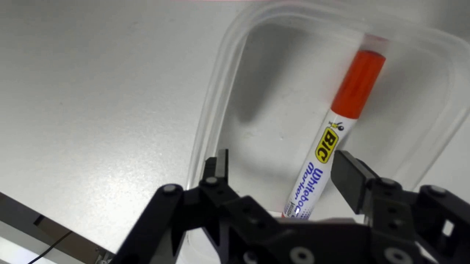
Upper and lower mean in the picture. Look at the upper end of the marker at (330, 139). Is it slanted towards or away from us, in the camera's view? towards
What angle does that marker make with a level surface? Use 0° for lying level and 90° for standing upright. 7 degrees
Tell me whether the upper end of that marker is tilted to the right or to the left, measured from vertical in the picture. right
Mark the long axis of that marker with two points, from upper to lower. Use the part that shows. (373, 51) and (290, 221)
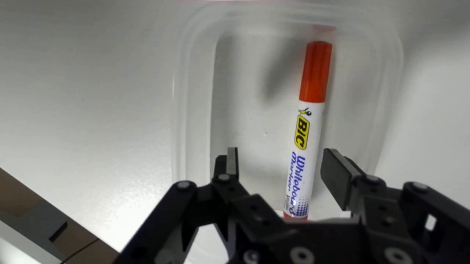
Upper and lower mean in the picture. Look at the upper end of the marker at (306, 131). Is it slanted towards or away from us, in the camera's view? towards
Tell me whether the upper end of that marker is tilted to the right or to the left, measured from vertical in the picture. right
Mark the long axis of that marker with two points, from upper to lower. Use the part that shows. (320, 41) and (293, 218)
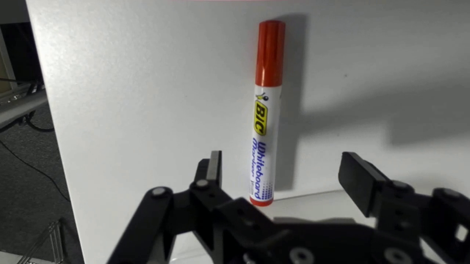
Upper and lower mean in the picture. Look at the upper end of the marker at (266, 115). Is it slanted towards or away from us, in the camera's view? towards
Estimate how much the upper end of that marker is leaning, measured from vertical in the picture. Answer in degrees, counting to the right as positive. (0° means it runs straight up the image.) 4
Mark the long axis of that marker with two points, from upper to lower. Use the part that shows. (273, 20) and (260, 206)
